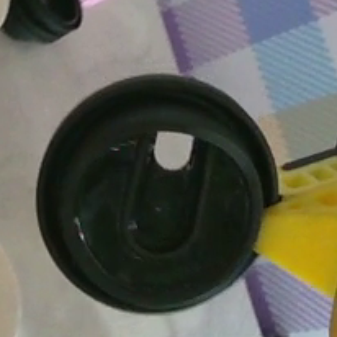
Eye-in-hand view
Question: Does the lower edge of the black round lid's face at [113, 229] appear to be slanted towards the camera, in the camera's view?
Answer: No

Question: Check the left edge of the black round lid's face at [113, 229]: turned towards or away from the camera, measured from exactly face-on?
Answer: Towards

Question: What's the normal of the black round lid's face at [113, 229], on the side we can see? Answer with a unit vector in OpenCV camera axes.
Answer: [0.23, 0.22, -0.95]

